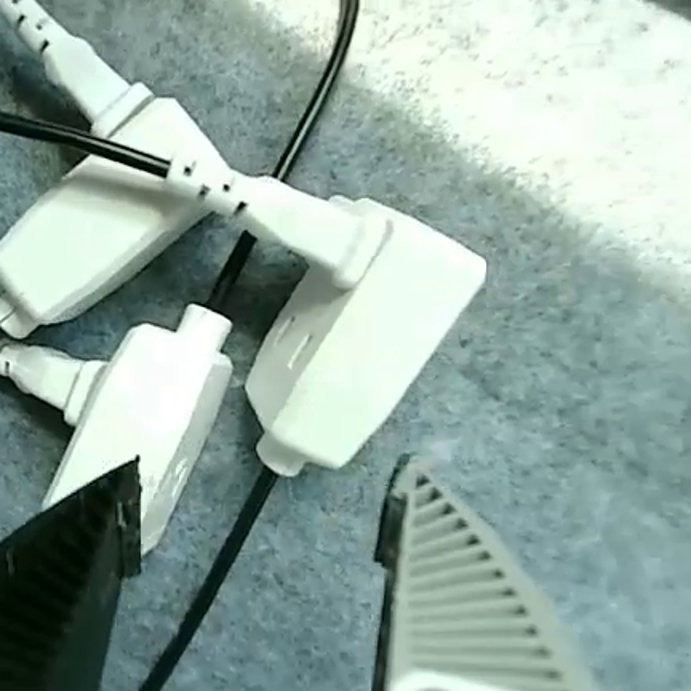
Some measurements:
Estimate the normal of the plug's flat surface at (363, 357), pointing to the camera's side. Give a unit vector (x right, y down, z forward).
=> [0.20, 0.29, -0.94]
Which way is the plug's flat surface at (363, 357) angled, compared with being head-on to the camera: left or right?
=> Right
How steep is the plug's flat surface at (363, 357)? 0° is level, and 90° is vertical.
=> 15°
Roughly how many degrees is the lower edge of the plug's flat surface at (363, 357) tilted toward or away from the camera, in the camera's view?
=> Away by 19°
